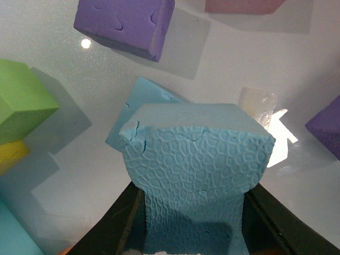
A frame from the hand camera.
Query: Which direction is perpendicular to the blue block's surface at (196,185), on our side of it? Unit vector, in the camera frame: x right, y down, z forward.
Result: (-0.04, 0.26, -0.96)
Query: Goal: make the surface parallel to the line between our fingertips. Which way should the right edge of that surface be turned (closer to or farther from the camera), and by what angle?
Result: Turn it 3 deg farther from the camera.
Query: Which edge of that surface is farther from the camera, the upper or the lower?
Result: Lower.
